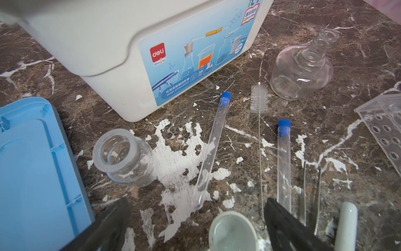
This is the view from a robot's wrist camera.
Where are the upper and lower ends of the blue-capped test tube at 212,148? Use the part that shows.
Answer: 227,92 and 194,209
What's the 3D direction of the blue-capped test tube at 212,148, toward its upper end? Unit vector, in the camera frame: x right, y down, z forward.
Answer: (0.31, -0.85, 0.42)
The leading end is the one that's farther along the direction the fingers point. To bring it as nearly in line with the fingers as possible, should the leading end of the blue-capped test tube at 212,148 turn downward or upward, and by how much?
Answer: Turn it down by 38°.
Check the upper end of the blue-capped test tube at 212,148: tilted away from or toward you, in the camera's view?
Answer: Away.
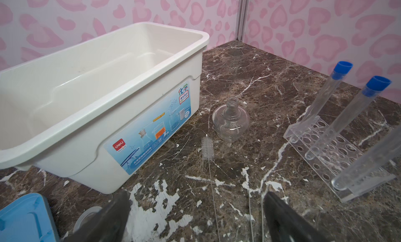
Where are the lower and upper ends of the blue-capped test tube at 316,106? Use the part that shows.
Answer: 291,142 and 346,61
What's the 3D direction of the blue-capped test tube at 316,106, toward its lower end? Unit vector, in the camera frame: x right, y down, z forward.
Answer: (0.07, 0.66, 0.75)
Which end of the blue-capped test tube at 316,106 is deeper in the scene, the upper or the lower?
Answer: Lower.
